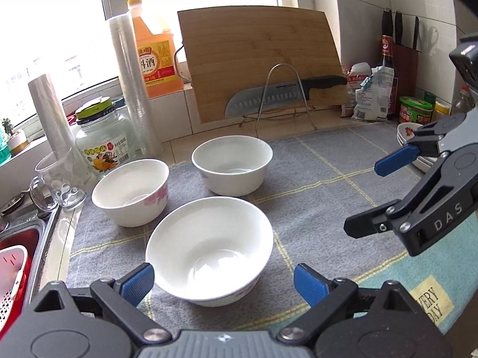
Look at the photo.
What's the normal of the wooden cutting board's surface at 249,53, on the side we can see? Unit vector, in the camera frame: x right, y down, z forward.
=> [0.26, 0.15, -0.95]
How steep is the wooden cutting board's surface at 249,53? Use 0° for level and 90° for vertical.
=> 67 degrees
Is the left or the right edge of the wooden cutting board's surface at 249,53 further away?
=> the right edge
